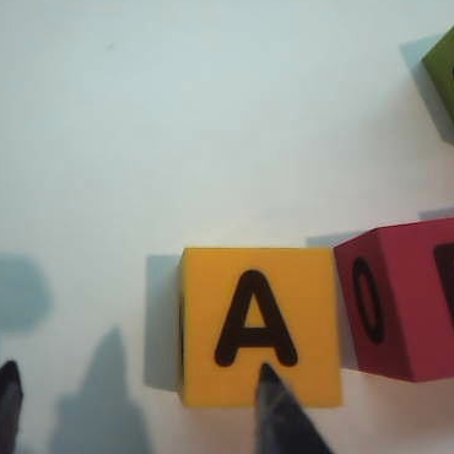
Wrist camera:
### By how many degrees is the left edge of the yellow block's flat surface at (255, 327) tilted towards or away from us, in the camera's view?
towards us by 9°

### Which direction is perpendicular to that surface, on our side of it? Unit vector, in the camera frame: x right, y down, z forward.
[0.11, -0.17, -0.98]

